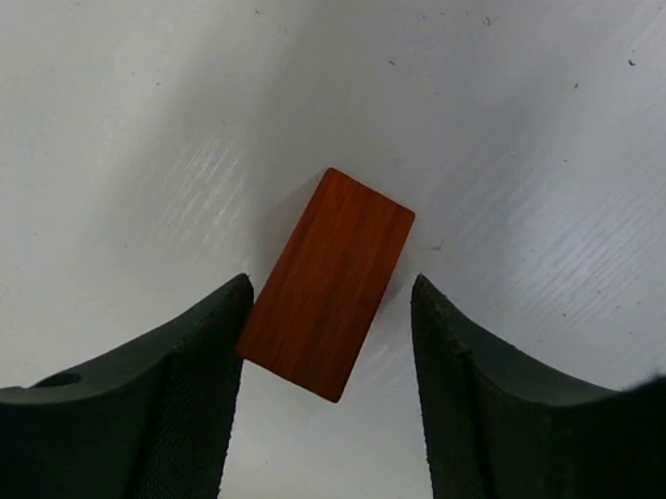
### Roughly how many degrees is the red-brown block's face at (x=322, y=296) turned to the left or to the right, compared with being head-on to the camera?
To the right by 7°.

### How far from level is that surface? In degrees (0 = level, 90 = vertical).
33°.

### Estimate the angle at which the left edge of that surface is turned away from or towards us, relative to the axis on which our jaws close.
Towards us by 10°.

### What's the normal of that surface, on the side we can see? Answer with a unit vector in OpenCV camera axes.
(0.14, -0.15, -0.98)

